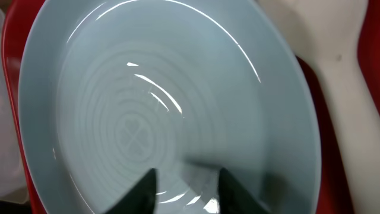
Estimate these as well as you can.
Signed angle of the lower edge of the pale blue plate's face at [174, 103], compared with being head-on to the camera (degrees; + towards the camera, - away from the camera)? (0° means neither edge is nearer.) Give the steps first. Normal (right, down, forward): (-0.40, 0.11, -0.91)
Result: -6
